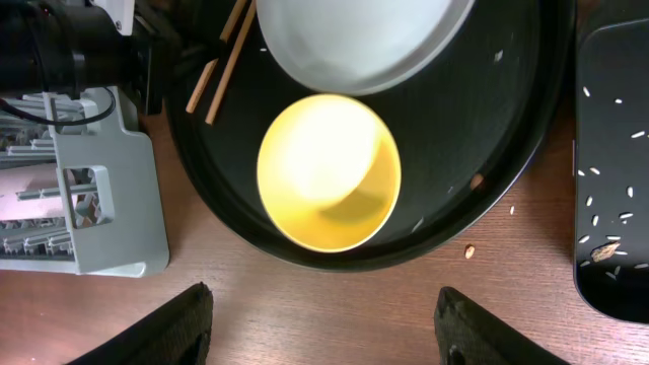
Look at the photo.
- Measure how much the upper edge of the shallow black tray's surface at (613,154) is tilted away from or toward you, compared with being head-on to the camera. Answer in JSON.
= {"direction": "toward", "degrees": 2}
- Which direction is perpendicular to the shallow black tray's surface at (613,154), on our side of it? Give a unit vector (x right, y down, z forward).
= (-0.41, 0.10, -0.91)
